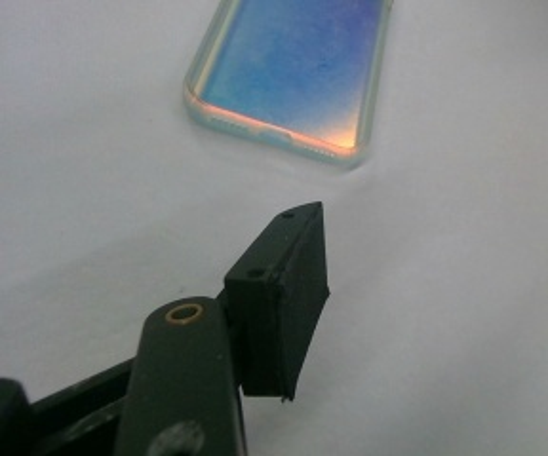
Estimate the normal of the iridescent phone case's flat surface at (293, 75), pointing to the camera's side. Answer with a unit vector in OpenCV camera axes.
[0.09, -0.39, -0.92]
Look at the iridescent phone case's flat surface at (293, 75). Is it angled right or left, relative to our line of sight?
right
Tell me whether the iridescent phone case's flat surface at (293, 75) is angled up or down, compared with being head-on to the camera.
up
